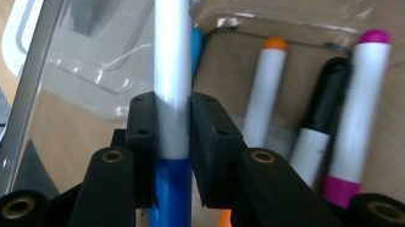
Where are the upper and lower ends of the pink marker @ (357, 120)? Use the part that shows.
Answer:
(377, 29) and (338, 206)
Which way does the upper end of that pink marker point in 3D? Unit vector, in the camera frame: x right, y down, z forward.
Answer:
x=0.22, y=-0.98, z=0.02
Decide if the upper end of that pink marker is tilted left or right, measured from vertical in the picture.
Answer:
right
